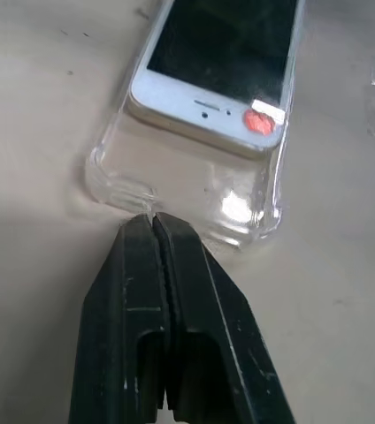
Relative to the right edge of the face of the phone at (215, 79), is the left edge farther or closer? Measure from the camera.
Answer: closer
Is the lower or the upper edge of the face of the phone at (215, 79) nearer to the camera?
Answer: lower
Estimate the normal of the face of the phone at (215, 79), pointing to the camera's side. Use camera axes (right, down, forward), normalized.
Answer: [0.30, -0.40, -0.87]
